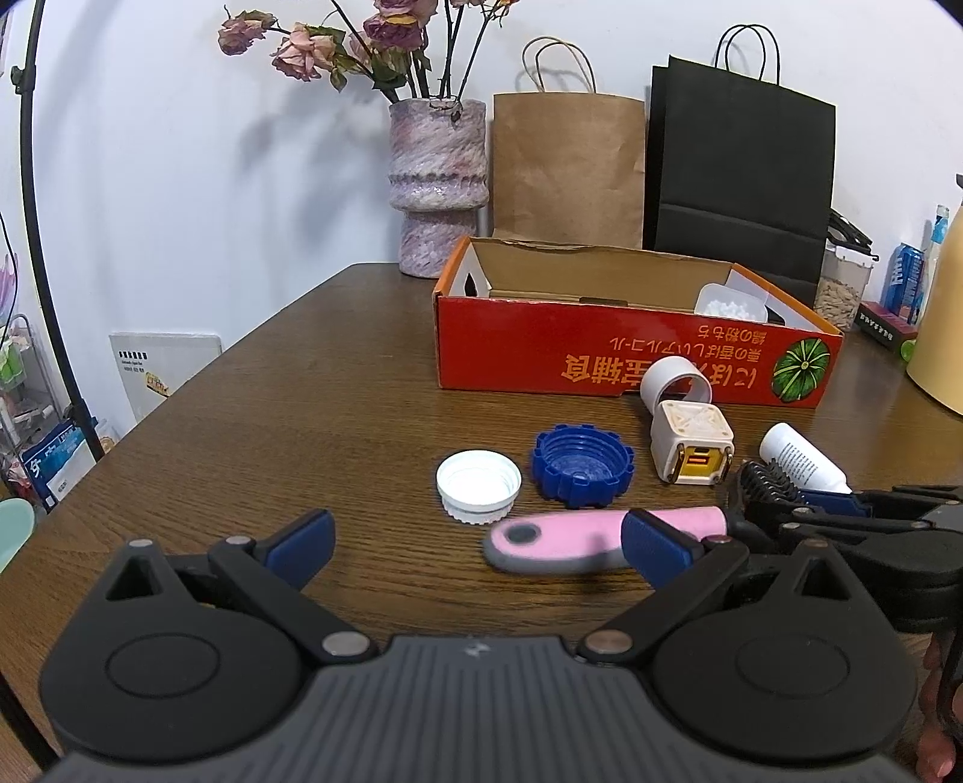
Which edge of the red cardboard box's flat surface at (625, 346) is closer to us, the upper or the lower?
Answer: upper
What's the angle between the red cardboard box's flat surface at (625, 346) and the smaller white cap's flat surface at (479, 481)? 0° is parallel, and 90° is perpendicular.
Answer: 88°
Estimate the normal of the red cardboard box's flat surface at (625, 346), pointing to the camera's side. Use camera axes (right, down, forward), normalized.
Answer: x=-0.05, y=0.54, z=-0.84
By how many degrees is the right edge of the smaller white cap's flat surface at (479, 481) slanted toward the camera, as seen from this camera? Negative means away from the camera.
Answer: -2
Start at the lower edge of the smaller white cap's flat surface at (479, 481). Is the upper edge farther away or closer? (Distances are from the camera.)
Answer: farther away
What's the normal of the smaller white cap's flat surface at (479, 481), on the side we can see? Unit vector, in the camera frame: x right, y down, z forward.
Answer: x=0.02, y=-0.86, z=-0.51
